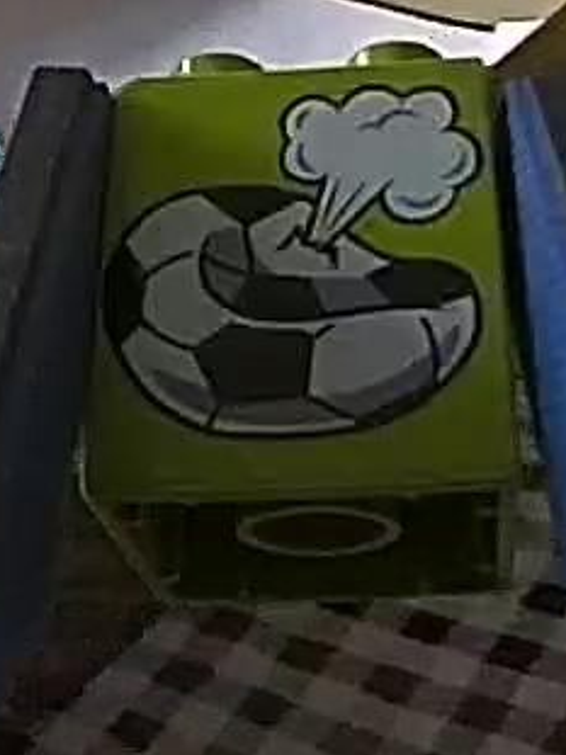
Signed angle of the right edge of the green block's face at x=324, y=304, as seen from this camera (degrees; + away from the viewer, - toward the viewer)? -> -6
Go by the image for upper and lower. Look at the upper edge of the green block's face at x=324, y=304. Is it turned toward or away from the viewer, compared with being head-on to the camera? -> Away
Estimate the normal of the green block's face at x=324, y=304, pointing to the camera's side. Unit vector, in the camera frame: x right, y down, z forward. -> (-0.11, -0.42, -0.90)
